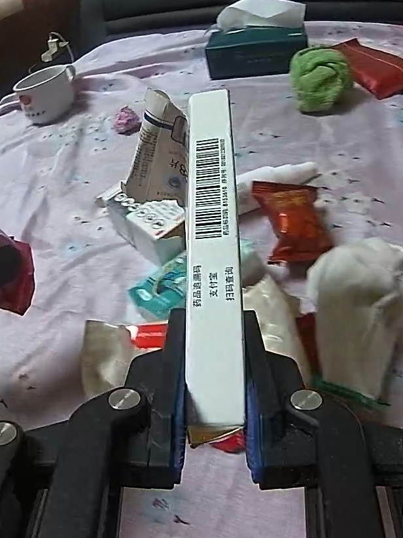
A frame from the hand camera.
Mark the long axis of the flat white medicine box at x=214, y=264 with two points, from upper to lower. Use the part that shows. x=208, y=90 and x=219, y=437
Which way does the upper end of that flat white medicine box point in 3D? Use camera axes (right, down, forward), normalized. x=-0.02, y=-0.92, z=0.40
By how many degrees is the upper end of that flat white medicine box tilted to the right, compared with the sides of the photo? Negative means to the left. -2
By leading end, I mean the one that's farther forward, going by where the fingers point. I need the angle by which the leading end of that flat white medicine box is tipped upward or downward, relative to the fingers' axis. Up by 44 degrees.
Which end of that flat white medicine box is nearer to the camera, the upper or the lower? Lower.
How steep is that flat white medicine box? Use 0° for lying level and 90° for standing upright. 18 degrees.
